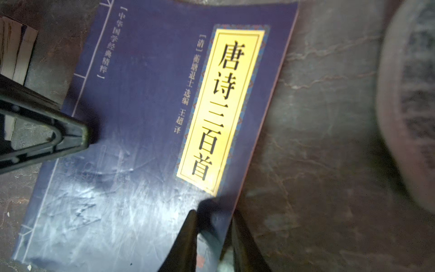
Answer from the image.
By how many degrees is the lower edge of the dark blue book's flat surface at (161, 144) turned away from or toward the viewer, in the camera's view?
3° away
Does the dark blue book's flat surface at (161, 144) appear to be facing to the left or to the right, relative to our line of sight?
Left
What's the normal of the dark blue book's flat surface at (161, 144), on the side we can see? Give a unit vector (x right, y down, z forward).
[-0.24, 0.00, -0.97]
